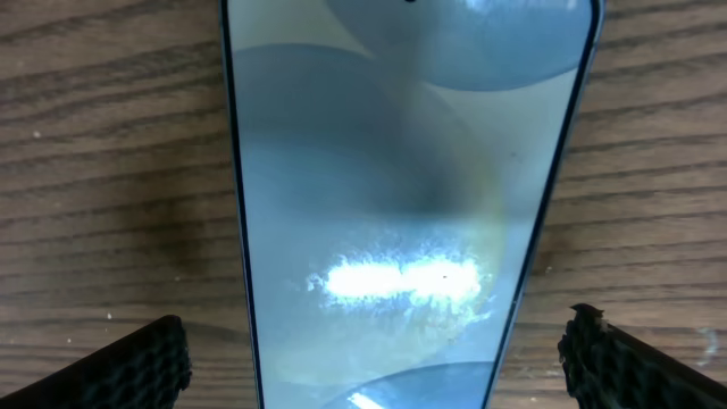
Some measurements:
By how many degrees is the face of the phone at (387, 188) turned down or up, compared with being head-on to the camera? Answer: 22° down.
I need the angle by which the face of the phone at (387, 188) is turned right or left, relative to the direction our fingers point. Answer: 3° left.
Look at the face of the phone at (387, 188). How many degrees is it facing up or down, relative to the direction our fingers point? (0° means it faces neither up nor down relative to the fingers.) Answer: 1° up.
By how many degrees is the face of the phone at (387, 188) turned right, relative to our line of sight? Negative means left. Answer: 0
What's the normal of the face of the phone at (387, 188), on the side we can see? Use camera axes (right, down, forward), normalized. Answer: (-0.05, 0.42, -0.91)
